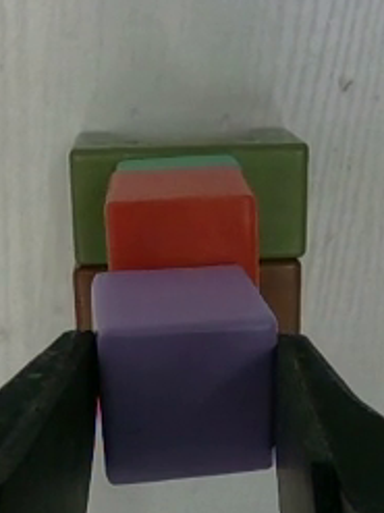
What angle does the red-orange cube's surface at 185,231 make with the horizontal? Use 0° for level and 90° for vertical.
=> 4 degrees
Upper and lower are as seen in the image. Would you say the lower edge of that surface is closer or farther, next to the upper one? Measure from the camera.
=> farther
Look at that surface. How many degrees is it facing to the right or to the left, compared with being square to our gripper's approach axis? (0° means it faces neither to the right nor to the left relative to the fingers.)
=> 5 degrees to the right
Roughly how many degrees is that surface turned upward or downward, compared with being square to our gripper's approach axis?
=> 27 degrees upward
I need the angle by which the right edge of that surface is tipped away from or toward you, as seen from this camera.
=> 3 degrees away from me
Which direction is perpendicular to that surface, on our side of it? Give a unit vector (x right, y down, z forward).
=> [0.05, 0.36, -0.93]
